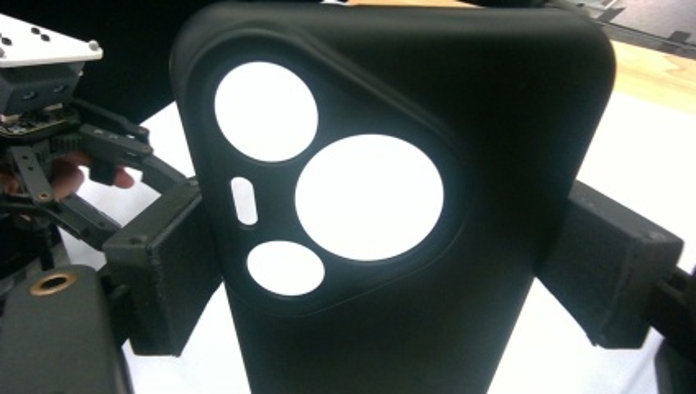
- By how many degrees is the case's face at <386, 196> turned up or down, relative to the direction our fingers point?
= 8° down
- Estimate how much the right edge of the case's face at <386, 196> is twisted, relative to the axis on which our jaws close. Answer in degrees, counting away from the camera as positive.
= 0
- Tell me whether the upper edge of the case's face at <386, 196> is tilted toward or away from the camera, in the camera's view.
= toward
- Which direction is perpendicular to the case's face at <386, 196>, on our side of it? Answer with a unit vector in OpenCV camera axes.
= x=0.00, y=0.44, z=-0.90
